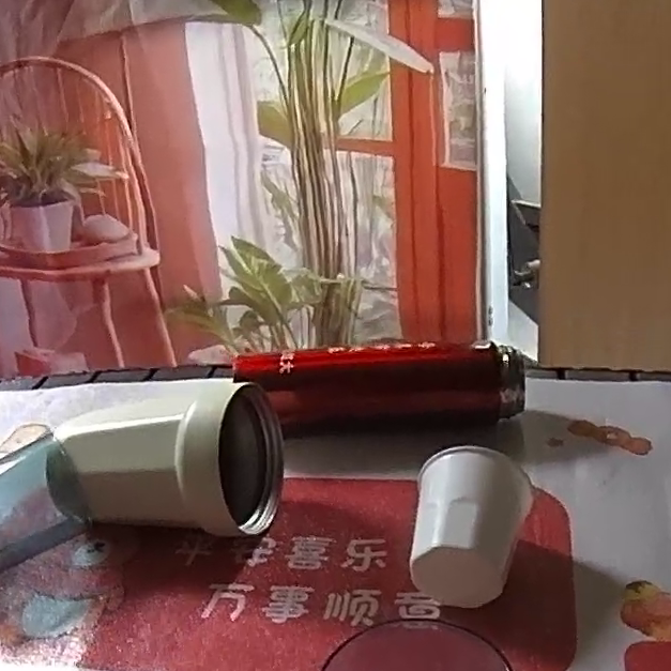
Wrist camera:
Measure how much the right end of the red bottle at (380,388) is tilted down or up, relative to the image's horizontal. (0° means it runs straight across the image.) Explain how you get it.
Ends: right (525,383); left (235,398)
Result: 3° up
